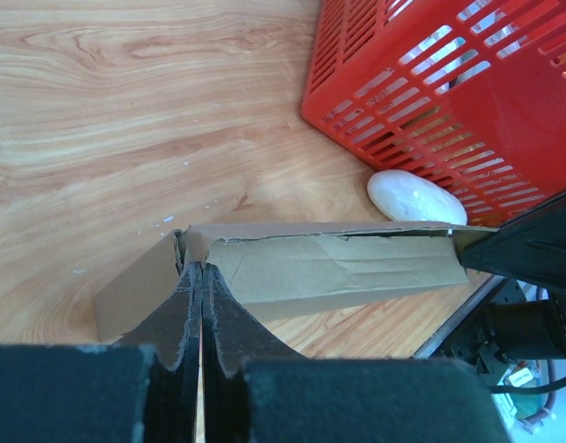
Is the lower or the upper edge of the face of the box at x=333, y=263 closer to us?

lower

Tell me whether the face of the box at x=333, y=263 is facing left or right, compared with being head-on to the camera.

right

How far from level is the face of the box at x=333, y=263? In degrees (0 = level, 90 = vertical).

3 degrees

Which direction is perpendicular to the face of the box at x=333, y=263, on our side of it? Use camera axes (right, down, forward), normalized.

x=0.64, y=-0.26, z=-0.72

